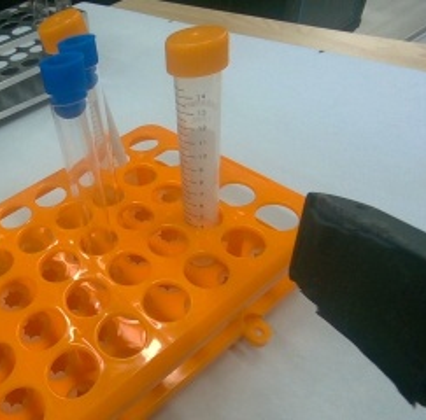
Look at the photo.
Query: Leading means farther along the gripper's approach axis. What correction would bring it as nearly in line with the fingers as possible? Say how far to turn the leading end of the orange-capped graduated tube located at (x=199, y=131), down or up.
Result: turn it up by 66°
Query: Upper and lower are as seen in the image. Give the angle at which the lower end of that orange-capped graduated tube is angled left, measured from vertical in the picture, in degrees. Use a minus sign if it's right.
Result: -1
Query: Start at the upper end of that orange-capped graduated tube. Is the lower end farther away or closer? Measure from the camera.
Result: farther away
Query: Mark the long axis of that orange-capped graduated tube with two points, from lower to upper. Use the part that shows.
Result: (x=200, y=226) and (x=196, y=26)
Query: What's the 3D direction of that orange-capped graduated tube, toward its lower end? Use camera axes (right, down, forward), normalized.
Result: x=-0.01, y=0.74, z=0.68
